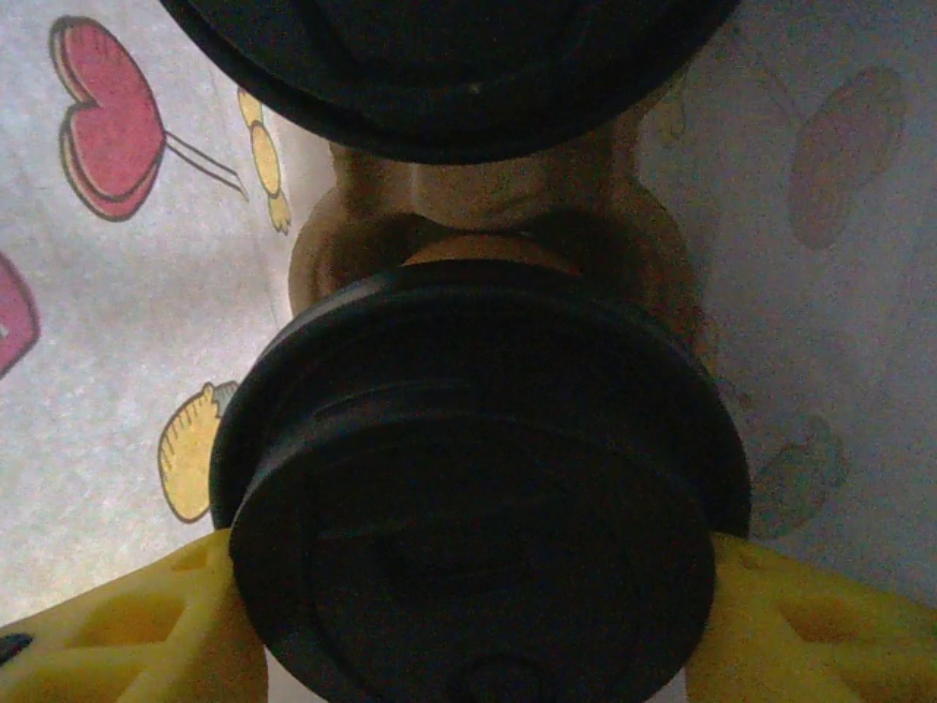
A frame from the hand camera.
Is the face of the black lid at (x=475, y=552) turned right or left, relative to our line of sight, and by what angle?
3° left
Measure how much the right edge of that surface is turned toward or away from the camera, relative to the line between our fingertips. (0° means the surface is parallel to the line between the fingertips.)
2° toward the camera
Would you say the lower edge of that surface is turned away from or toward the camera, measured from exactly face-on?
Away from the camera
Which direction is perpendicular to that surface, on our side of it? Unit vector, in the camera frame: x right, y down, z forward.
(-0.04, 0.41, -0.91)
